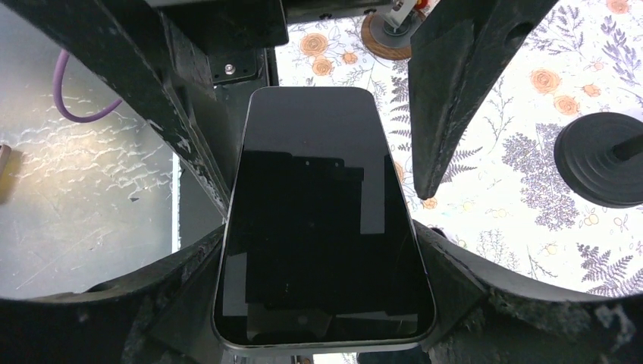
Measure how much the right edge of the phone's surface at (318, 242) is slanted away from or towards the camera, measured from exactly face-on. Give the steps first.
Normal (right, down, forward): x=0.02, y=-0.66, z=-0.75
Result: away from the camera by 1 degree
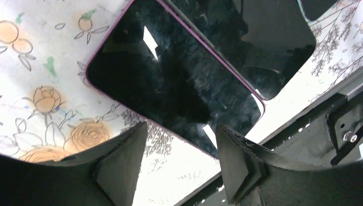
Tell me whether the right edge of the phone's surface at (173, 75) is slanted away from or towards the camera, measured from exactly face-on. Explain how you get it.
Normal (right, down, forward): x=0.29, y=0.35, z=-0.89
Result: away from the camera
